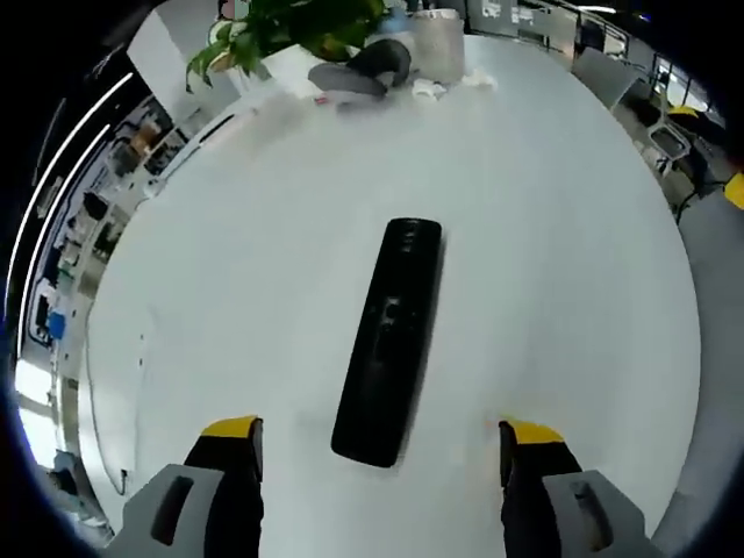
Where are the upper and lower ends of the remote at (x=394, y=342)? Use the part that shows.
(x=418, y=218) and (x=366, y=464)
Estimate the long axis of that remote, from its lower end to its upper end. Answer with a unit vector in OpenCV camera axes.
x=0.23, y=-0.89, z=0.39
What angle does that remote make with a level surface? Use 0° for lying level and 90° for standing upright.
0°
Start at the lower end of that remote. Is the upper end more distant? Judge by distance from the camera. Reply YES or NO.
YES
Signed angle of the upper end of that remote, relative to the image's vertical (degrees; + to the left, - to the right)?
-12
